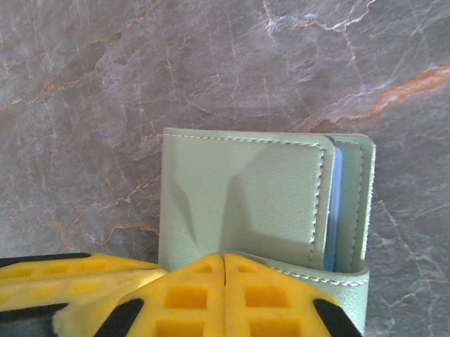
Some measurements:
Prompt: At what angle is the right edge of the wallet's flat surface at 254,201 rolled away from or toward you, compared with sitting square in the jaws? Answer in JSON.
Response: {"direction": "toward", "degrees": 30}

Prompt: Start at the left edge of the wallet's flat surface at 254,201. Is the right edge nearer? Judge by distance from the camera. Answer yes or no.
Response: Yes

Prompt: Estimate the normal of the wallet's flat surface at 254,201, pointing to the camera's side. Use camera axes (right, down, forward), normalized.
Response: x=-0.51, y=0.04, z=-0.86

